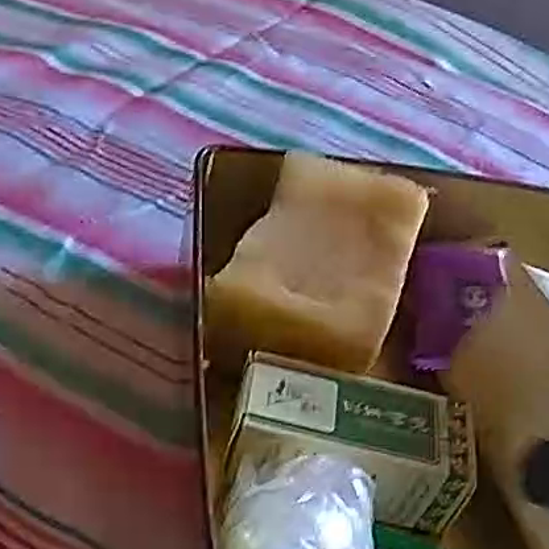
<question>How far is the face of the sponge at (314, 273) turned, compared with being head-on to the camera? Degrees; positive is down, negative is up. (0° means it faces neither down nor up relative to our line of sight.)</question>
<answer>-44</answer>
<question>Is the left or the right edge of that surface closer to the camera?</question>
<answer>Left</answer>
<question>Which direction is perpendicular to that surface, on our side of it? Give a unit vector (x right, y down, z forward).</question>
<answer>(0.14, -0.68, -0.72)</answer>
